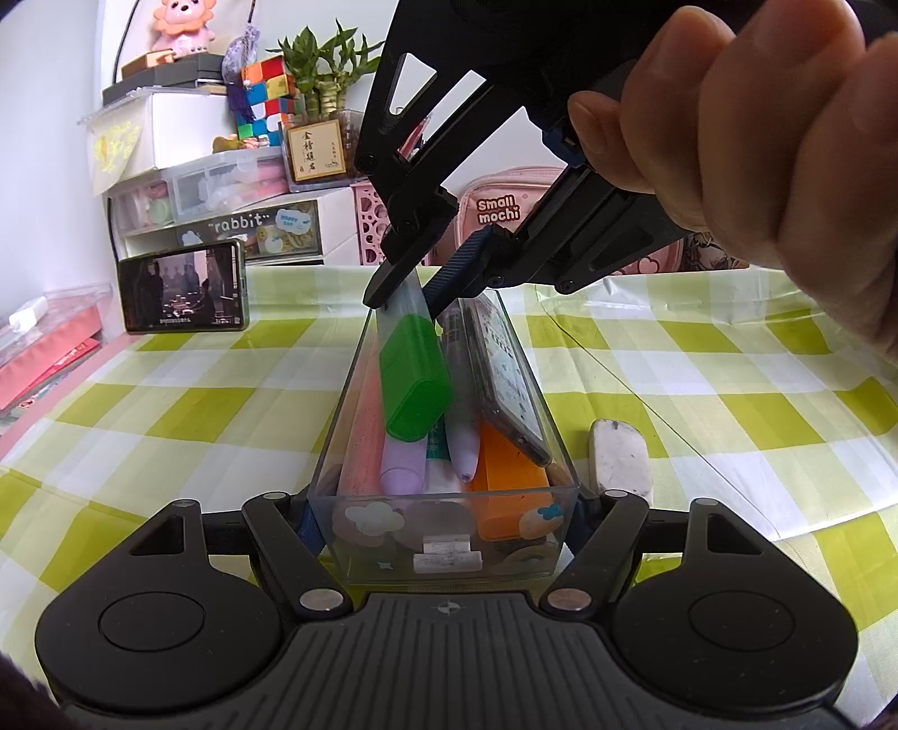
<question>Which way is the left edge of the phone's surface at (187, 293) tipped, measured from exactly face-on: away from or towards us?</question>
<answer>Away.</answer>
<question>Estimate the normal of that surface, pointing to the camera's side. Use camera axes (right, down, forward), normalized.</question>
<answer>[-0.10, 0.27, -0.96]</answer>
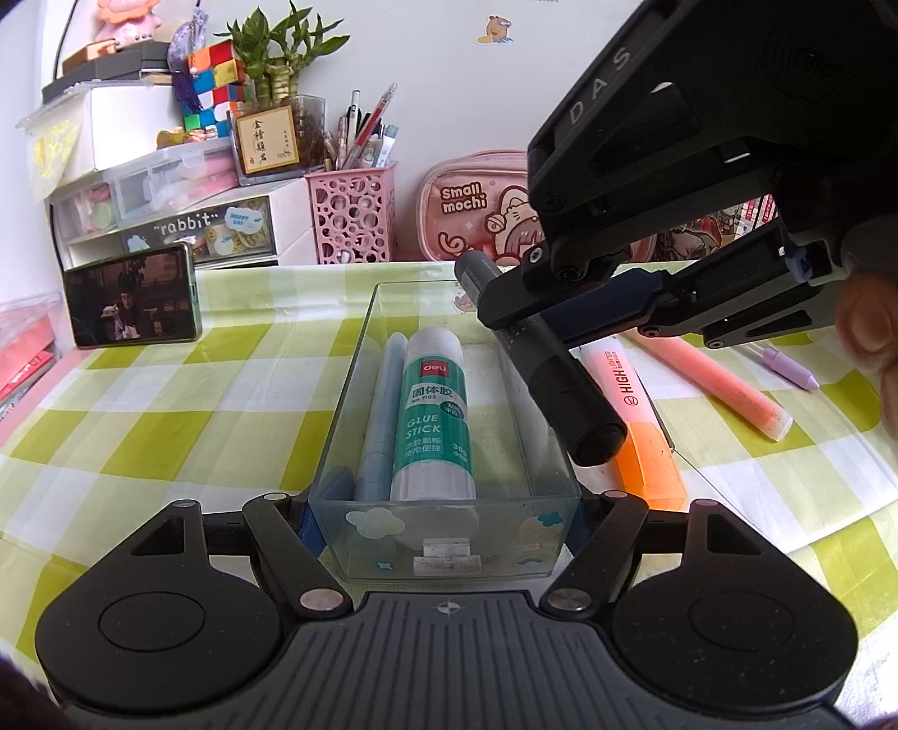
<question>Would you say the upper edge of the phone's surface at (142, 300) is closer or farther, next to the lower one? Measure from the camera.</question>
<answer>Closer.</answer>
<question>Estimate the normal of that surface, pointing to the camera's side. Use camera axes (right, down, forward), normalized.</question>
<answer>[0.00, 0.33, -0.95]</answer>
